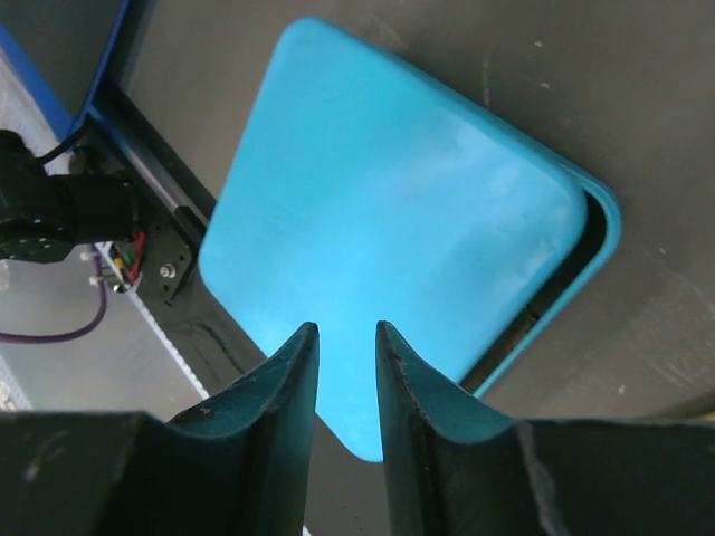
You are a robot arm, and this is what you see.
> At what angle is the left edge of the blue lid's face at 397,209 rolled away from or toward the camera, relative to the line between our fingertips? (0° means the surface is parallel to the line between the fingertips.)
32° away.
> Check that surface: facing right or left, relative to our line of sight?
Left.
